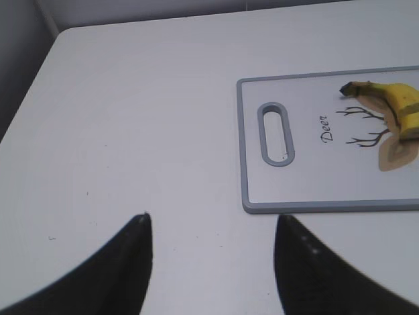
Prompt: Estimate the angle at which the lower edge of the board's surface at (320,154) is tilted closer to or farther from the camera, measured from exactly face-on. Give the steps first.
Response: Normal (right, down, forward): [-0.10, -0.62, -0.78]
Result: closer to the camera by 39°

